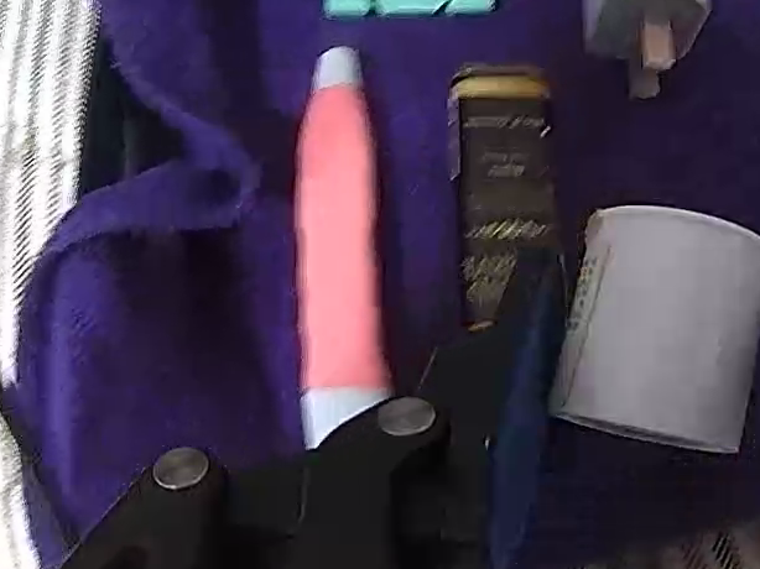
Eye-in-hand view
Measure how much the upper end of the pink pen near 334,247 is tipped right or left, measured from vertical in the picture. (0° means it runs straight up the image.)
2 degrees left

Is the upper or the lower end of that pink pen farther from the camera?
upper

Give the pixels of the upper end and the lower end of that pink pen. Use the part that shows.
336,46 and 348,447

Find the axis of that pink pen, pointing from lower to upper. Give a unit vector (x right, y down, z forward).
[-0.04, -0.95, 0.30]

